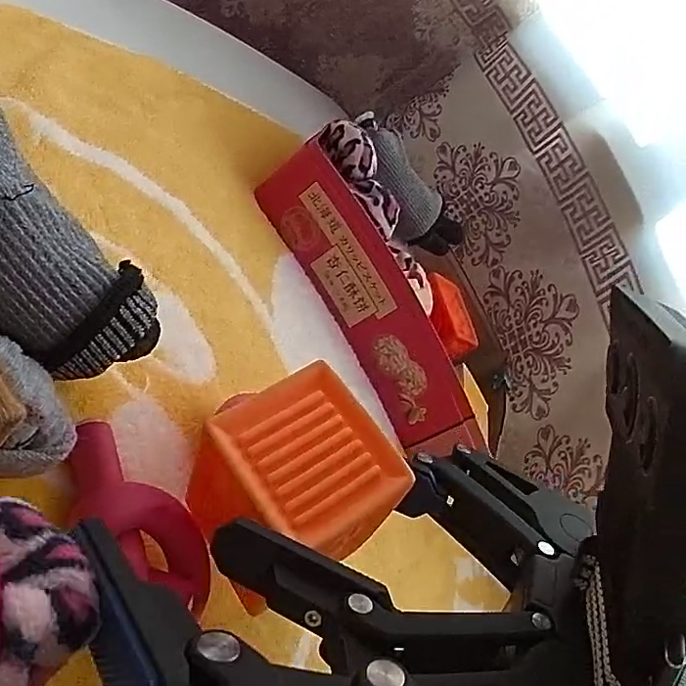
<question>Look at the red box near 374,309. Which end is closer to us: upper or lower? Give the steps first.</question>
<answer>Ends: upper 284,158; lower 442,472
Axis, lower to upper (right, down, forward): x=-0.48, y=-0.86, z=-0.19
Result: upper</answer>
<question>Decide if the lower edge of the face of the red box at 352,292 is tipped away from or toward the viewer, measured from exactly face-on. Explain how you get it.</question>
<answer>Normal (right, down, forward): x=-0.27, y=0.35, z=-0.90
Result: away</answer>
